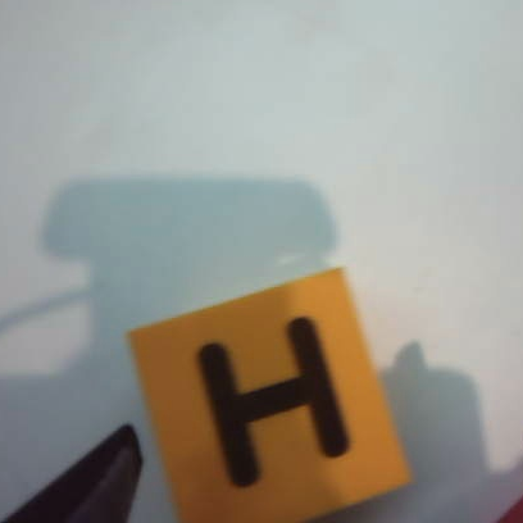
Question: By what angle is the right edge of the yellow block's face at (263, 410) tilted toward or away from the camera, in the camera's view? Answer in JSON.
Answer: {"direction": "toward", "degrees": 6}

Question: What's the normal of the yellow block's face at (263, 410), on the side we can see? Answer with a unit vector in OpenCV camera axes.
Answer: x=-0.12, y=-0.08, z=-0.99

